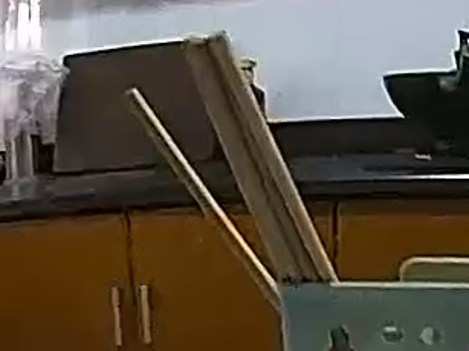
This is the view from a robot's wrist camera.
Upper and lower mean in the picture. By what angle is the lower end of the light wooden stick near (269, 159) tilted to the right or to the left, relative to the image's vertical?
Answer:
23 degrees right
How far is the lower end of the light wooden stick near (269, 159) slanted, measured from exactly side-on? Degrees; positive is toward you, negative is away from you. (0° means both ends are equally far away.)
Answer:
-19
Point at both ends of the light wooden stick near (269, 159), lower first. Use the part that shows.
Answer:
(325, 285) and (216, 34)
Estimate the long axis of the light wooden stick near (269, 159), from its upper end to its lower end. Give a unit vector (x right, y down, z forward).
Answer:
[0.41, 0.85, 0.32]
